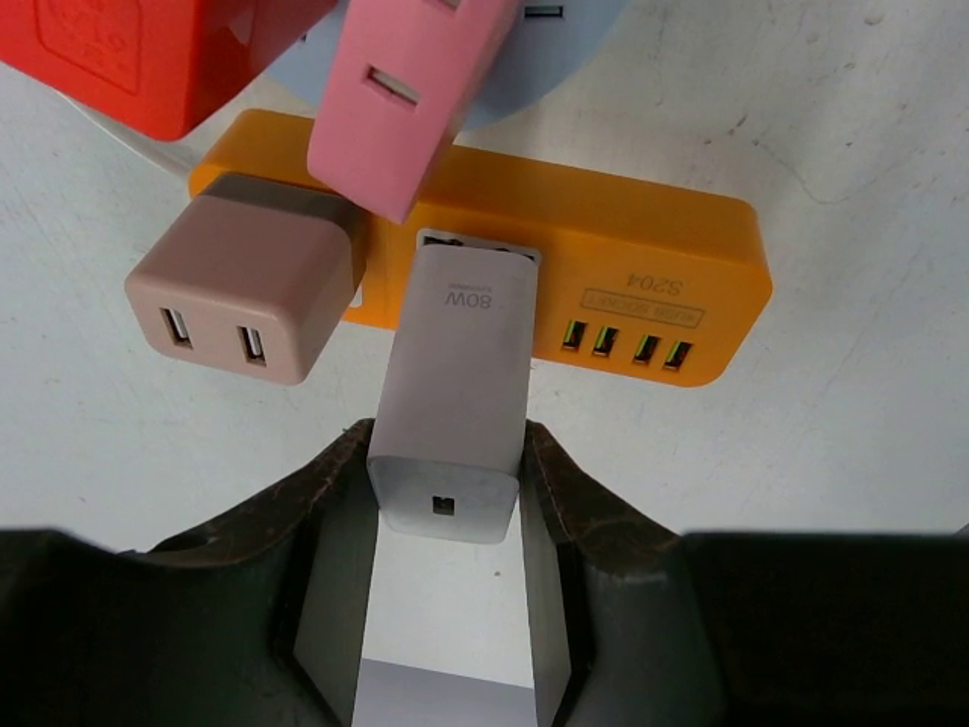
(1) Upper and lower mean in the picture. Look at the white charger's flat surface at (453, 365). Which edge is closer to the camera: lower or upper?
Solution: The lower edge
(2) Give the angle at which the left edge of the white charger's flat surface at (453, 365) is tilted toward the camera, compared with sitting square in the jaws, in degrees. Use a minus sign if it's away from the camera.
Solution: 2
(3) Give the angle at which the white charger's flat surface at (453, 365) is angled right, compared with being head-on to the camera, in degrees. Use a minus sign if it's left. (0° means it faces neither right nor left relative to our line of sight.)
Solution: 0
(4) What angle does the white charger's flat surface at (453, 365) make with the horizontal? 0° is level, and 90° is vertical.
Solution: 81°
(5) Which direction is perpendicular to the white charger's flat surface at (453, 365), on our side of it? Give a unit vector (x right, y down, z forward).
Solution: (0.04, -0.55, -0.84)
